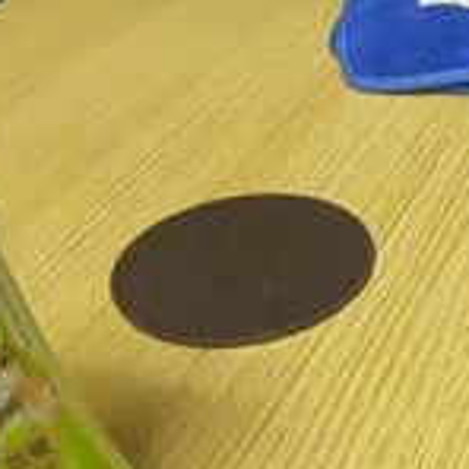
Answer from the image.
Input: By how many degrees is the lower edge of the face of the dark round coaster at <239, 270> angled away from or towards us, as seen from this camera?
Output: Towards by 56°
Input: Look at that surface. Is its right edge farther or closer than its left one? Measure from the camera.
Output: Closer
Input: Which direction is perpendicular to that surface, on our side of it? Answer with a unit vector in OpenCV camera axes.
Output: x=-0.19, y=-0.83, z=-0.52
